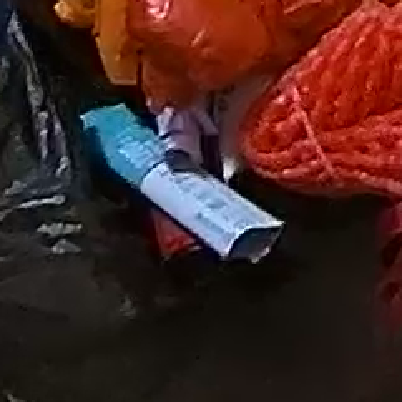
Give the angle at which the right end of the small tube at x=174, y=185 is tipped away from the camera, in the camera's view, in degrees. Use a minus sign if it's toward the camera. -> -47
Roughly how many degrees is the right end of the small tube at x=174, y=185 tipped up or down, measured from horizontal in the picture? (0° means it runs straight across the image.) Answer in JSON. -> {"direction": "down", "degrees": 39}
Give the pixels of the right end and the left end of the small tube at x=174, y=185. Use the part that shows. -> x=264, y=255 and x=88, y=111
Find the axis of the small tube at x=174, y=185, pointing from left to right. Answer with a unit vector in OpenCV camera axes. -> (0.53, 0.46, -0.71)
